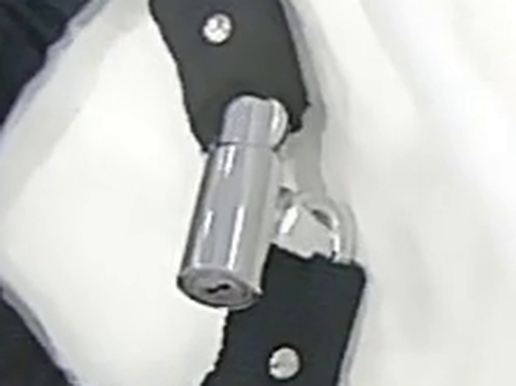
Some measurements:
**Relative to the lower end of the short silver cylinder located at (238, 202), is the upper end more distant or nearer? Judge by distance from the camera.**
more distant

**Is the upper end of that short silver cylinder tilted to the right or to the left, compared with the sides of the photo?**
right

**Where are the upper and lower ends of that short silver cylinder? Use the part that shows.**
(261, 97) and (214, 307)

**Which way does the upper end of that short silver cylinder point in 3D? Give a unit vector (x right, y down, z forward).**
[0.18, -0.82, 0.55]

